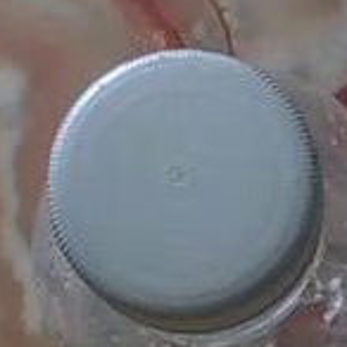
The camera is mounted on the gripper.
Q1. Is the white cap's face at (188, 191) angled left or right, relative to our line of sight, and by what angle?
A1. left by 8 degrees

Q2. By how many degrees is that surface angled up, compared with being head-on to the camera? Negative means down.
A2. 16

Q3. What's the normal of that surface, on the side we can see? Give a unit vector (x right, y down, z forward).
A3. x=-0.15, y=-0.29, z=-0.95

